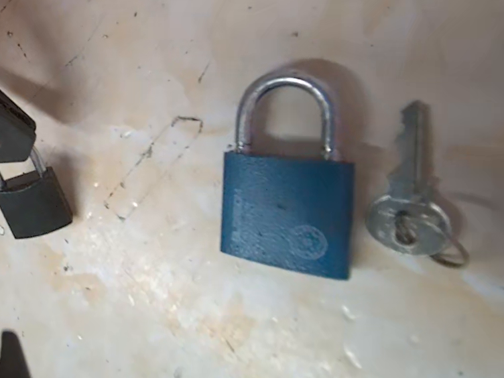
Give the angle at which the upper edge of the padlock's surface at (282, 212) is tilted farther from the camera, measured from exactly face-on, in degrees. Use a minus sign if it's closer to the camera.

-5

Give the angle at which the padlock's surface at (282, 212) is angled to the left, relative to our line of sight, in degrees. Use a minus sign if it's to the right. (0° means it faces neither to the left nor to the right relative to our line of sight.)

16

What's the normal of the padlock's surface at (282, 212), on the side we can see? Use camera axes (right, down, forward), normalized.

[-0.32, 0.06, -0.95]

